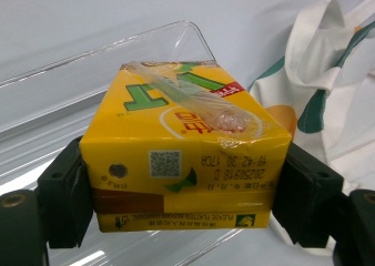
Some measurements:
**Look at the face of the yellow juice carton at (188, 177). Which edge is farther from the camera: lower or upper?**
the lower edge

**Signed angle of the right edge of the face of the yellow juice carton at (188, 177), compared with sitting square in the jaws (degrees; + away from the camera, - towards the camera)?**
-1

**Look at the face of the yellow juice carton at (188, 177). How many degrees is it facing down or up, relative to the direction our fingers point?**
down by 7°

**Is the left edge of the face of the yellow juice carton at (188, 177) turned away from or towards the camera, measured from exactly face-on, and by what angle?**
towards the camera by 7°

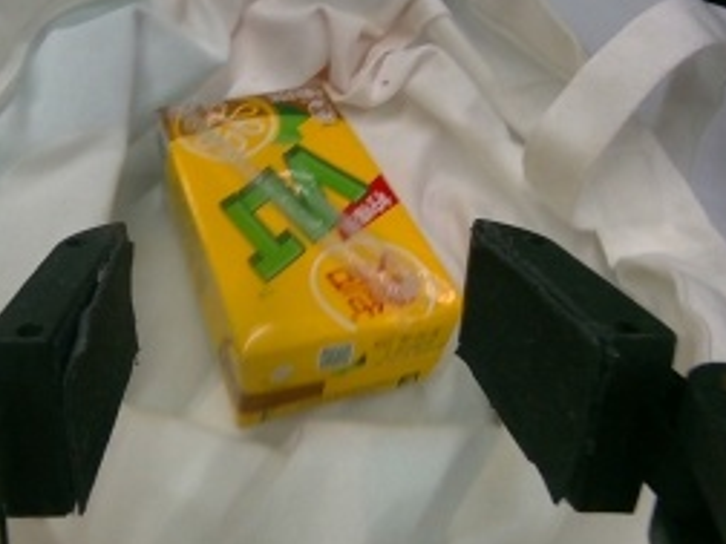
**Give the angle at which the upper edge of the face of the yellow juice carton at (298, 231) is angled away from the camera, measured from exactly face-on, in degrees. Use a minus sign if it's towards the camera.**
42

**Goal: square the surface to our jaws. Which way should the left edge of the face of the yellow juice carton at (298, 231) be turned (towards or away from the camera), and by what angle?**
turn it away from the camera by 3°

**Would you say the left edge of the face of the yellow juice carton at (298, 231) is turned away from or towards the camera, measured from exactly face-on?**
towards the camera

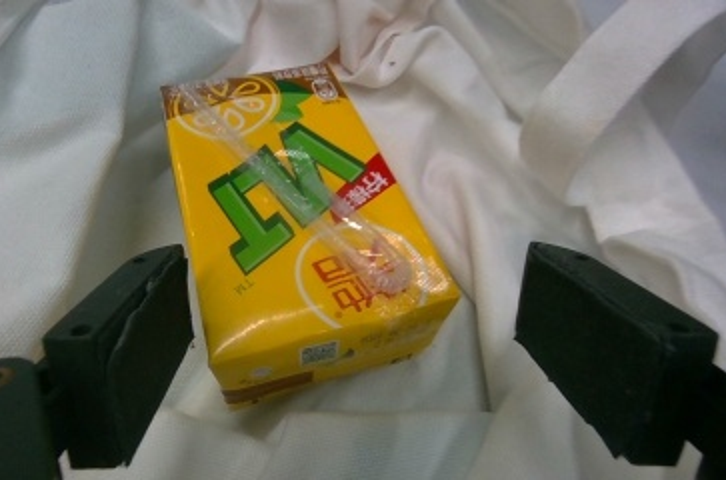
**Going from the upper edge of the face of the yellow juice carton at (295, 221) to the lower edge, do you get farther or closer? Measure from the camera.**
closer

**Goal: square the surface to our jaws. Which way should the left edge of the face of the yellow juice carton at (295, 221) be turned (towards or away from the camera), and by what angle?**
turn it away from the camera by 4°

